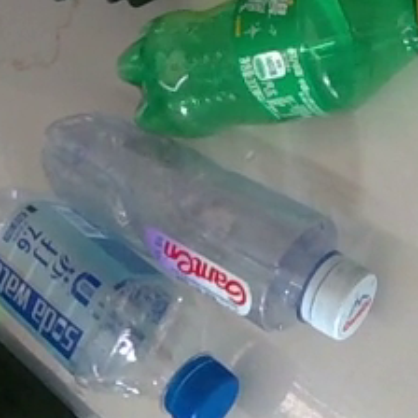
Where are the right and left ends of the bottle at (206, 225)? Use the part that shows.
(365, 316) and (46, 133)
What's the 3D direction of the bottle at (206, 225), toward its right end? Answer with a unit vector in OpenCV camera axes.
(0.73, 0.41, -0.55)
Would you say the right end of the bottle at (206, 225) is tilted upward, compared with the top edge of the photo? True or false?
false
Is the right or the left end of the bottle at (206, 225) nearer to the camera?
the right end
